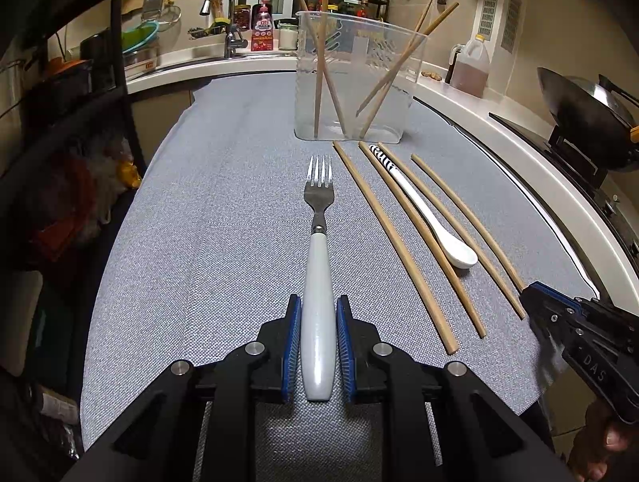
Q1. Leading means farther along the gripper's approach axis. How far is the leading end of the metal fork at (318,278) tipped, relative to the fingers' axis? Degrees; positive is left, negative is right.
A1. 0

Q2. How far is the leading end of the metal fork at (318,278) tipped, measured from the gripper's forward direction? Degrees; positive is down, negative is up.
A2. -27

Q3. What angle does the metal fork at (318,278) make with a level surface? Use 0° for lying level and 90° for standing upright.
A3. 5°.

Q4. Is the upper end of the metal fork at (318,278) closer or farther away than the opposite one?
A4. Farther away.

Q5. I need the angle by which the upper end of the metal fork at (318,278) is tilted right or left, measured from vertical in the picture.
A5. 0°.

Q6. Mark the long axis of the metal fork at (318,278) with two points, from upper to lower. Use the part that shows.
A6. (318,156) and (318,400)

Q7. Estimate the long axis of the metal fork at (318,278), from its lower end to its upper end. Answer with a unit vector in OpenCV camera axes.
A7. x=0.00, y=-0.68, z=0.74

